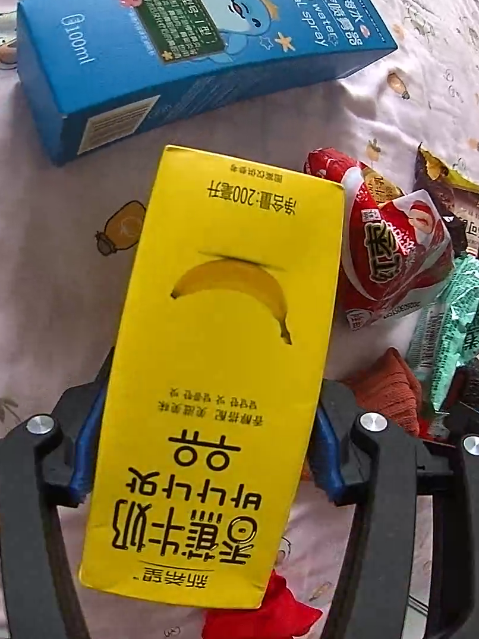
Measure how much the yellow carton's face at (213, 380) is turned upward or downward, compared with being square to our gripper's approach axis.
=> upward by 25°
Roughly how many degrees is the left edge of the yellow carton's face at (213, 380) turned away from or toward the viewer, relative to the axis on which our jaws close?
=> toward the viewer by 2°
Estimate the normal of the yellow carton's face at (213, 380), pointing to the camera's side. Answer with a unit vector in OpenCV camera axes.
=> [0.15, -0.02, -0.99]
